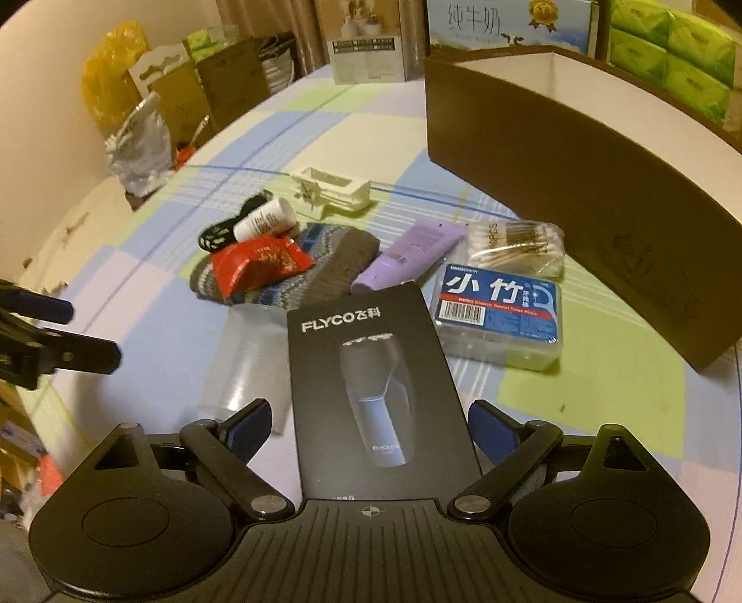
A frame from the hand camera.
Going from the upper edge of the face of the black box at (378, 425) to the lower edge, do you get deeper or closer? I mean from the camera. closer
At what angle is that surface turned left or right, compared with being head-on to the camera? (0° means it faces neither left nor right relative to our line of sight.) left by 8°
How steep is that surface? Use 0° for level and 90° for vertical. 4°
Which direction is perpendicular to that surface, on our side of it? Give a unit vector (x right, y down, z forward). [-0.16, -0.63, -0.76]
